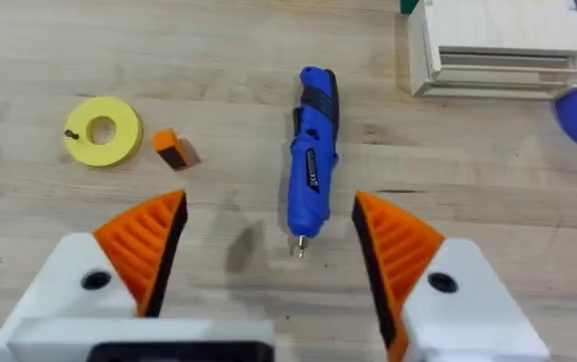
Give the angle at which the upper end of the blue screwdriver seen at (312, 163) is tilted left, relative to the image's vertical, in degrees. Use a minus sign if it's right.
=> -6
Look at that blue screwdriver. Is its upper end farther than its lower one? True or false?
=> True.
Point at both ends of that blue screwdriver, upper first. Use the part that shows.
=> (321, 67) and (302, 257)
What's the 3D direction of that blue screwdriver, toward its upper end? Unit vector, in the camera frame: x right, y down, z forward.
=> x=0.11, y=-0.96, z=0.25
